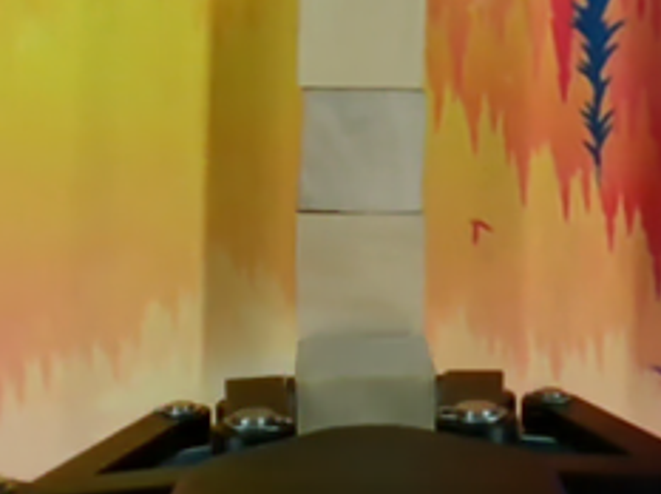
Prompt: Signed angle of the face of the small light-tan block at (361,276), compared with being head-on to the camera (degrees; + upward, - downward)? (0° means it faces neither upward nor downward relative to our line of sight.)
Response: -13

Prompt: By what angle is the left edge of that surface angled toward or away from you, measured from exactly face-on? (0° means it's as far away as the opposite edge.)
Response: 0 degrees

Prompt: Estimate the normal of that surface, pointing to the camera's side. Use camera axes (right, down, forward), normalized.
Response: (-0.02, 0.20, -0.98)

